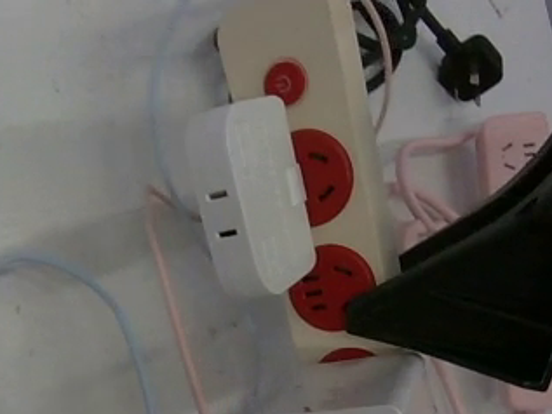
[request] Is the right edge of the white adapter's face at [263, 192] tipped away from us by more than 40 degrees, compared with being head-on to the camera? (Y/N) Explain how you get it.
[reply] Normal (right, down, forward): [0.83, -0.18, -0.52]
Result: Y
